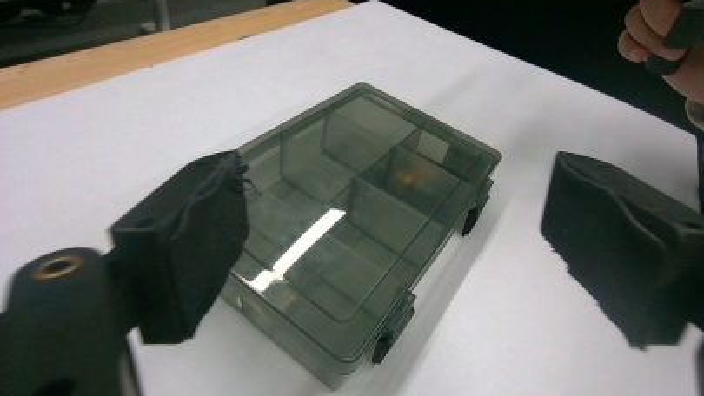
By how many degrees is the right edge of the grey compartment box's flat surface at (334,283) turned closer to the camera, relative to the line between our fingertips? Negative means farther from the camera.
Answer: -7
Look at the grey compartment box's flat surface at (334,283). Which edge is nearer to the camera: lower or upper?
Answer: The lower edge
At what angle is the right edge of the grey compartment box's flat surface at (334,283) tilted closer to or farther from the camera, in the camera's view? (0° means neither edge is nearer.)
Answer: 4° farther from the camera
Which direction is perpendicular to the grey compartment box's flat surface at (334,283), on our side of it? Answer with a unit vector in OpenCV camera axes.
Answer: [0.10, -0.74, -0.66]
